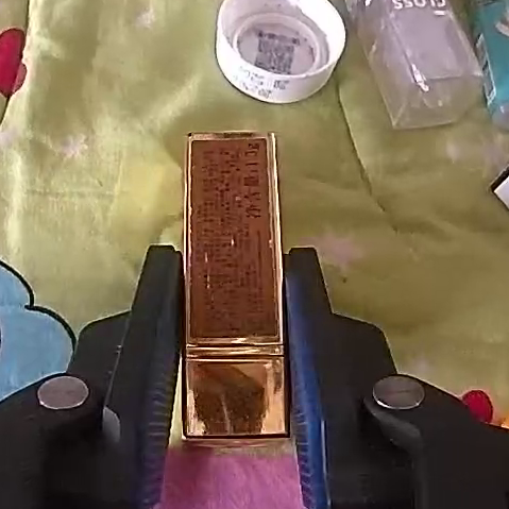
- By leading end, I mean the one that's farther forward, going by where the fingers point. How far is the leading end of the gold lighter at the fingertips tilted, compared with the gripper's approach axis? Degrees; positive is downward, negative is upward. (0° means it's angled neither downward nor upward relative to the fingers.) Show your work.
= Ends: upper <229, 133>; lower <236, 444>
Axis, lower to upper (right, down, forward): (-0.04, -0.92, 0.40)
Fingers: (-0.04, -0.49, 0.87)
Result: -38
